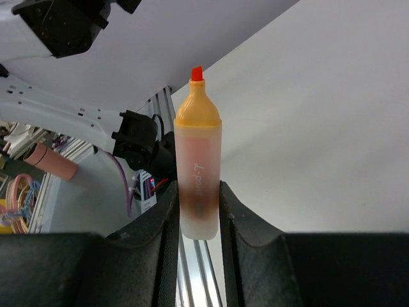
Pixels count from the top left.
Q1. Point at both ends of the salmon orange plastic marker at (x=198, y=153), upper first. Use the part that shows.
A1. (x=196, y=67) and (x=200, y=239)

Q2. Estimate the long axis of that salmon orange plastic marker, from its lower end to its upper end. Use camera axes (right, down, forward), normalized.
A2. (-0.01, -0.91, -0.41)

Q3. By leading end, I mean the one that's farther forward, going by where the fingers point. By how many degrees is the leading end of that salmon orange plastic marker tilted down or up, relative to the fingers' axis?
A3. 65 degrees up.

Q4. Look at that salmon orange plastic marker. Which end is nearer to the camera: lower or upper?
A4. The upper end.

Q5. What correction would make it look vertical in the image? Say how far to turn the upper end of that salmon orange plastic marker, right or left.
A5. Turn it 1 degree right.

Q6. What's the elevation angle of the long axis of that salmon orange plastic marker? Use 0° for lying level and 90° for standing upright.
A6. 48 degrees.

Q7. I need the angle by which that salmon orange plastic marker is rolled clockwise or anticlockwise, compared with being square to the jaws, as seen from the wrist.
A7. 1 degree anticlockwise.

